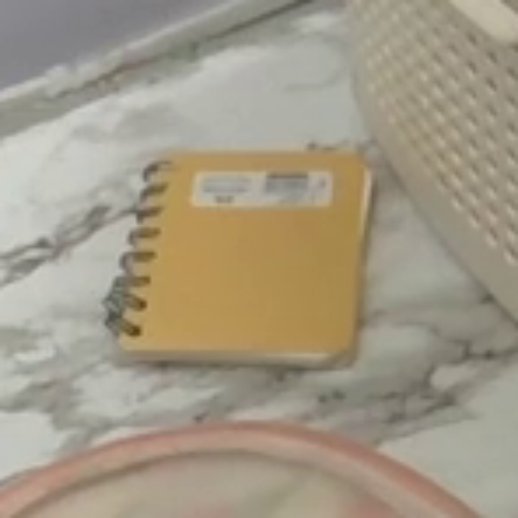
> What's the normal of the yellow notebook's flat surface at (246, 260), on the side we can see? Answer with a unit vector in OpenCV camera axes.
[-0.03, -0.71, -0.71]
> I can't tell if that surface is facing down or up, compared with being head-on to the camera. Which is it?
up
